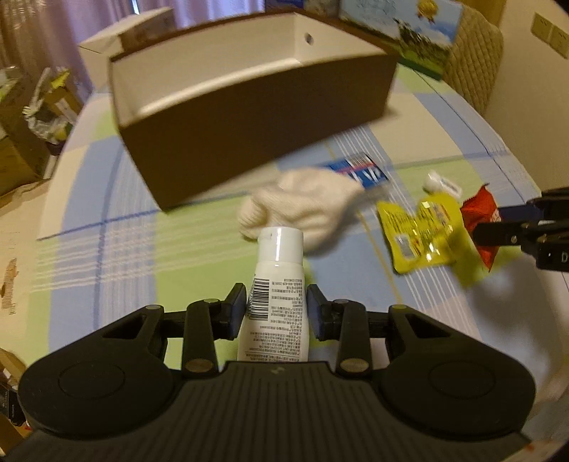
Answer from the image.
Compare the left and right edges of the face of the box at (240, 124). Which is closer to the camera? Left
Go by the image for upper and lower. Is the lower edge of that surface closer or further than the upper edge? Further
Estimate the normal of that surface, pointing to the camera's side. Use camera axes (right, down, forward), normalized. [0.53, 0.75, -0.40]
